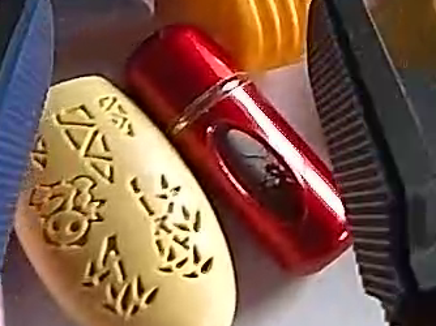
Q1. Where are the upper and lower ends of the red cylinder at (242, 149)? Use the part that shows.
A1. (149, 37) and (337, 257)

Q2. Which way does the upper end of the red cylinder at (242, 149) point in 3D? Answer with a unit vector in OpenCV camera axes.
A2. x=-0.62, y=-0.78, z=0.09

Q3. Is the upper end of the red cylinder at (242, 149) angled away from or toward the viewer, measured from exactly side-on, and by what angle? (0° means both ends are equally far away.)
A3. 5° away from the viewer

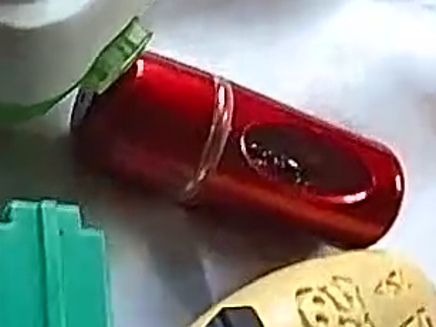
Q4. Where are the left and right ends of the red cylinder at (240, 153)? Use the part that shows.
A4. (78, 99) and (401, 208)

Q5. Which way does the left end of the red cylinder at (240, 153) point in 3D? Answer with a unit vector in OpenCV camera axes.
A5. x=-0.88, y=-0.29, z=-0.36

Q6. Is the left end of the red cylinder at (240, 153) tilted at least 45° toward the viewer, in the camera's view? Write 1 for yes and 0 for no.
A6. 0

